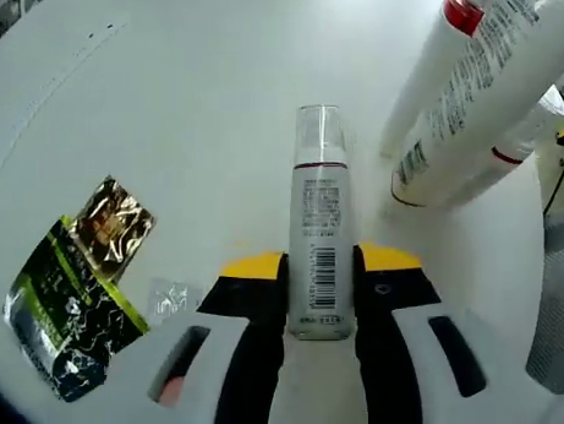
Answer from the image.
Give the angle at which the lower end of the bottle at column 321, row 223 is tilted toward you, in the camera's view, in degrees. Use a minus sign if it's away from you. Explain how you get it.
Ends: lower column 321, row 339; upper column 319, row 105
Axis, upper to lower (right, down, forward): (-0.06, 0.95, -0.31)
Result: 19
